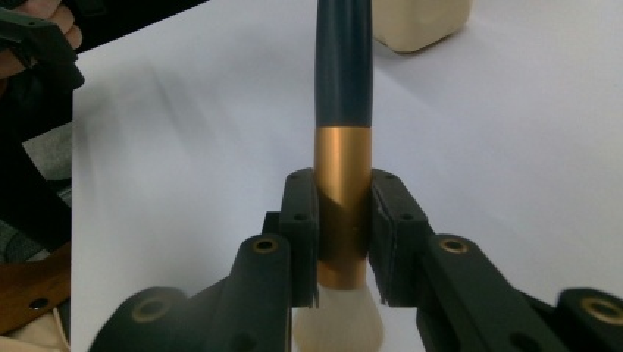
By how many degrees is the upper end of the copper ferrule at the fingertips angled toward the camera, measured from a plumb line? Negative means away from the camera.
-30
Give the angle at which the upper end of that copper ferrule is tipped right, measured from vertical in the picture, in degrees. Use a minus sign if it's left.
0
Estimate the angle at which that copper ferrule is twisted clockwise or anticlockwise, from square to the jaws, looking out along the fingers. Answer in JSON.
{"direction": "anticlockwise", "degrees": 3}
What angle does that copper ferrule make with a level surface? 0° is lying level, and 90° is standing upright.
58°
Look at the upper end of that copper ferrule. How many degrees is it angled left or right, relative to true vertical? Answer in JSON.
{"direction": "right", "degrees": 14}
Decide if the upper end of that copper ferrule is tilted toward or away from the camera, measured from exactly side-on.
Toward
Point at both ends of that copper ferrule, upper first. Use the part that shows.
344,126 and 343,289
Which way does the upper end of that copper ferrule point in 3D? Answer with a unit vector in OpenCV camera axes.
x=-0.04, y=-0.92, z=-0.40
